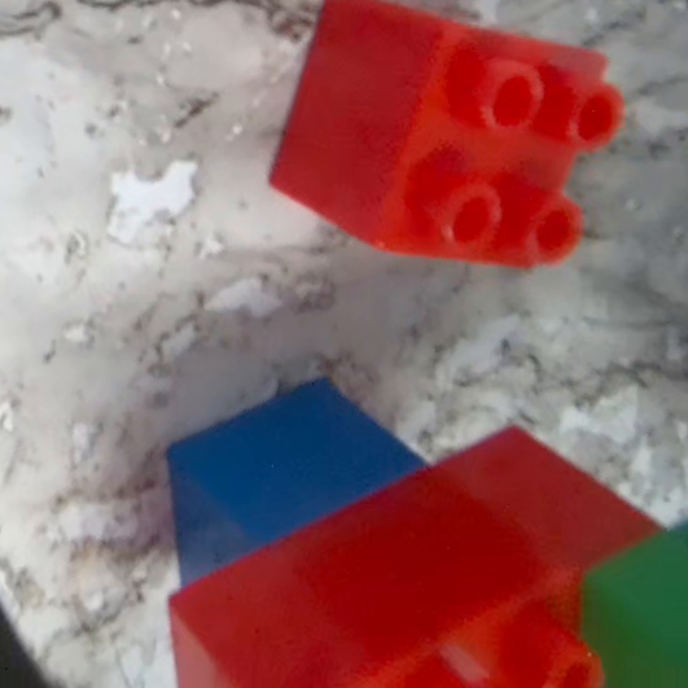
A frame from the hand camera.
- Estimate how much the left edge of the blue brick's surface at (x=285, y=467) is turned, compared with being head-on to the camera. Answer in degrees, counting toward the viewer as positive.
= 4
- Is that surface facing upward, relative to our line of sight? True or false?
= True
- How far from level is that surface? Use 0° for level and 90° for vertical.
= 88 degrees
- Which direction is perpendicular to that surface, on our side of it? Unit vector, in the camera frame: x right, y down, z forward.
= x=0.06, y=-0.75, z=-0.65
